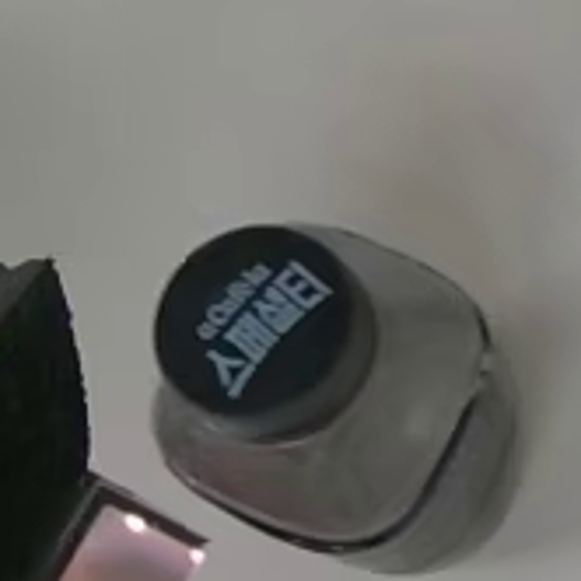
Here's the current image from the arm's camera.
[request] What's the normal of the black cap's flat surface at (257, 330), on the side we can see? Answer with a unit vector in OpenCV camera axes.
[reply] (-0.30, -0.31, -0.90)
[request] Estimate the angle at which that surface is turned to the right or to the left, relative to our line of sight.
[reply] to the left by 20°
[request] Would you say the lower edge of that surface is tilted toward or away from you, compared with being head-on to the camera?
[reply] toward me
